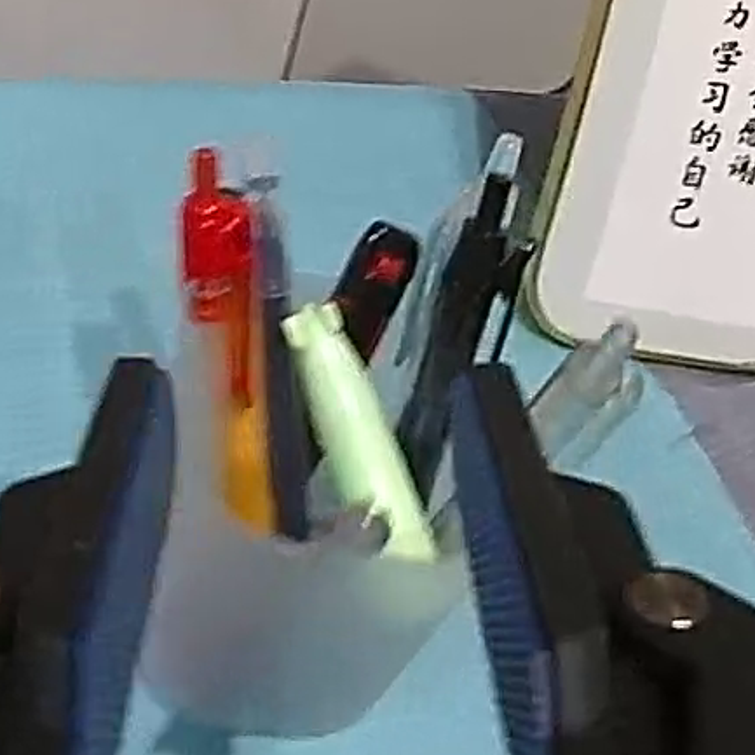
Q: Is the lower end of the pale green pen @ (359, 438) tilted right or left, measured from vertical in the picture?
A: Right.
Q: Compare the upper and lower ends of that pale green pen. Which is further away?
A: The upper end.
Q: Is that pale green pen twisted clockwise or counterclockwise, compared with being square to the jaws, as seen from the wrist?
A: Counterclockwise.
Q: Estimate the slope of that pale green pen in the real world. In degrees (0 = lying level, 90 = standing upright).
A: 12°.
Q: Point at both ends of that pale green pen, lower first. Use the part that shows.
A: (421, 566) and (298, 309)
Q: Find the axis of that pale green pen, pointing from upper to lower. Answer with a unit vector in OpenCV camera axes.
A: (0.42, 0.86, -0.29)
